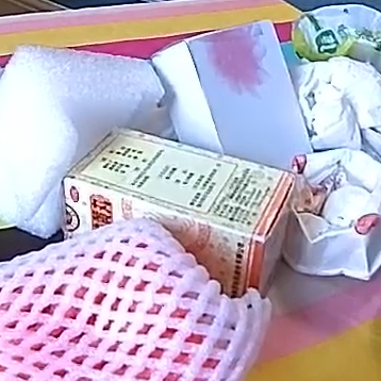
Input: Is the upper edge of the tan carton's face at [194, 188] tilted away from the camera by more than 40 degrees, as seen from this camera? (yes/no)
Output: Yes
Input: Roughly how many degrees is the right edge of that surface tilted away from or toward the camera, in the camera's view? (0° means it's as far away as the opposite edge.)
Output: 5 degrees away from the camera
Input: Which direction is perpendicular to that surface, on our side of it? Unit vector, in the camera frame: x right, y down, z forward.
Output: [0.05, -0.78, -0.62]
